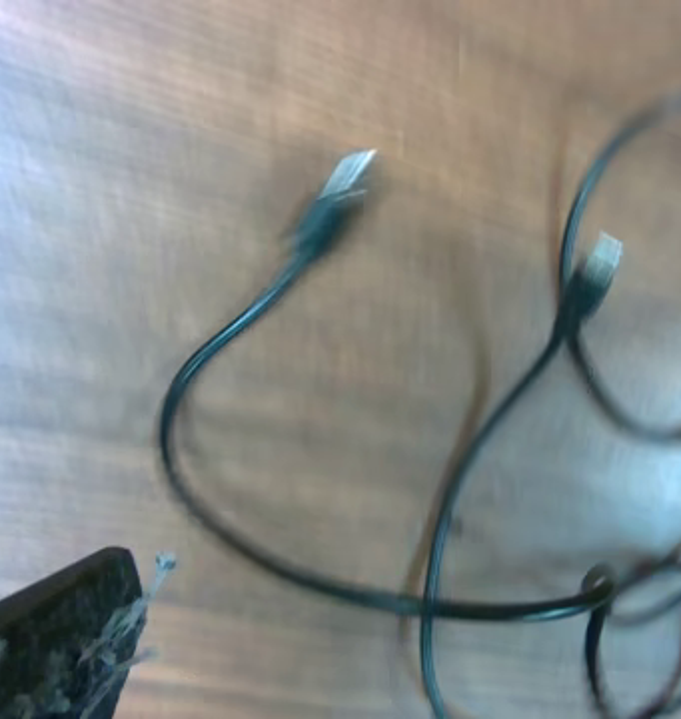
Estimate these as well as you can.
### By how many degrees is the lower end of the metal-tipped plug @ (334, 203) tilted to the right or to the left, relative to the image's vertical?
31 deg left

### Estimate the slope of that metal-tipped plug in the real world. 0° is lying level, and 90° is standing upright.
0 deg

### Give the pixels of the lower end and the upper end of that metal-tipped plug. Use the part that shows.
(301, 260) and (368, 146)

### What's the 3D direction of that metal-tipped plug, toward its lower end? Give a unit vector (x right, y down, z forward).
x=-0.49, y=0.87, z=-0.06

